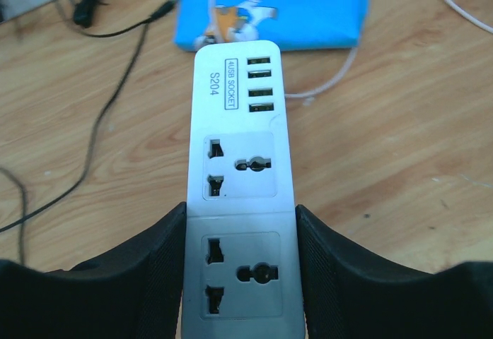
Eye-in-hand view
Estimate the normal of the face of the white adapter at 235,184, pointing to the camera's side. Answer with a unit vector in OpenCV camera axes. (-0.06, -0.39, -0.92)
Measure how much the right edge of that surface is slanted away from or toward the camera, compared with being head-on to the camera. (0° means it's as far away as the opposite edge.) 6° toward.
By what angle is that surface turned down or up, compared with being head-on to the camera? 20° up.
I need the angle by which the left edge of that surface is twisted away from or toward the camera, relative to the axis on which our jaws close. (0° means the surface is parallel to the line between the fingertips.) 3° away.
